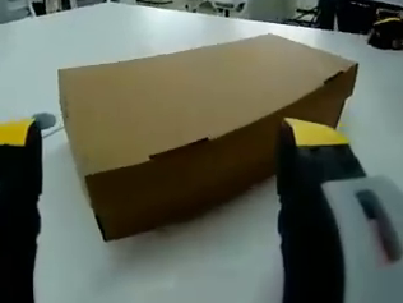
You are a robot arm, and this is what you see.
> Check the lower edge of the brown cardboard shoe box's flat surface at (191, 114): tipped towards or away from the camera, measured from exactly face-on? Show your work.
Normal (right, down, forward): x=0.05, y=-0.74, z=-0.67
Result: towards
